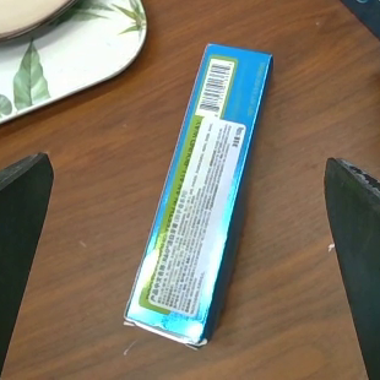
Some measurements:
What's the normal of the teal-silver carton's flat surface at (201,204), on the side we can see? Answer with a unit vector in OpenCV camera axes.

[-0.20, -0.21, -0.96]

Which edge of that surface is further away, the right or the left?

the left edge

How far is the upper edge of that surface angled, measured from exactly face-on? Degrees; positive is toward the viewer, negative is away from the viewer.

-11

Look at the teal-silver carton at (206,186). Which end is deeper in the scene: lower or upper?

the upper end

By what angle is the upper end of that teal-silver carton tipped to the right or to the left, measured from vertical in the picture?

13° to the right

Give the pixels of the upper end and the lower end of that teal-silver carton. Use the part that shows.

(238,47) and (171,341)

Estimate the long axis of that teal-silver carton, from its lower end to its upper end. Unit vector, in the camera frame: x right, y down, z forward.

[0.23, -0.96, 0.16]

